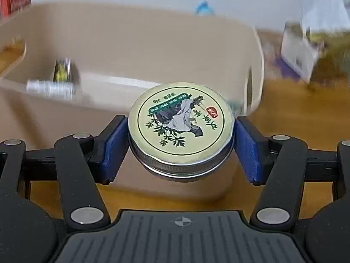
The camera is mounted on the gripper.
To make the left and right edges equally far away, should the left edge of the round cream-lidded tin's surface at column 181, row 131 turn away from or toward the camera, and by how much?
Turn it 2° away from the camera.

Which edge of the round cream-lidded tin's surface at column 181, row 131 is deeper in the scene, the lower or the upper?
Upper.

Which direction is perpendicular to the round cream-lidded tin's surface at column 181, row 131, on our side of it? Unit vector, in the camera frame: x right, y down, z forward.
[0.01, -0.54, -0.84]

